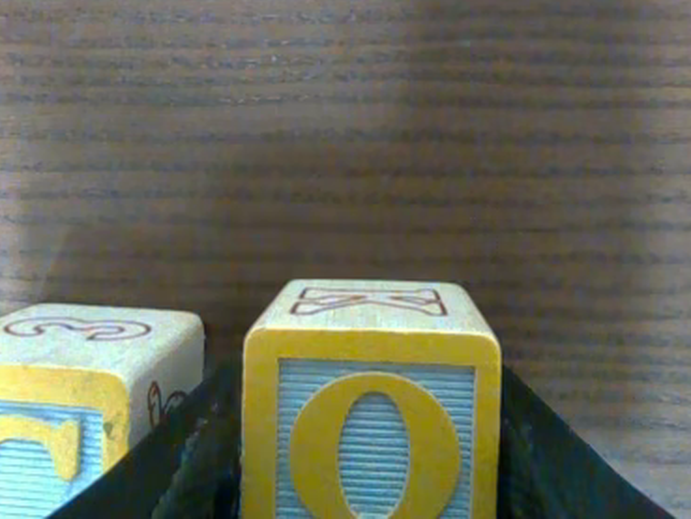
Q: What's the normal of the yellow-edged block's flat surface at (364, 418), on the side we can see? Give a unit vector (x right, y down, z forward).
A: x=-0.06, y=0.08, z=-0.99
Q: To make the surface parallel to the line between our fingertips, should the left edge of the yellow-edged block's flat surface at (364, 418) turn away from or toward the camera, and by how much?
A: turn it 3° toward the camera
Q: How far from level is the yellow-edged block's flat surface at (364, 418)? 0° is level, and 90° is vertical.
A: 4°
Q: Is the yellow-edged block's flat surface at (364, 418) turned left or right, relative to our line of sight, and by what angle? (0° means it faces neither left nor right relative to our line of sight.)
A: 2° left
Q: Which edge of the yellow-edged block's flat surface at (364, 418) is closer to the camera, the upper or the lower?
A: upper
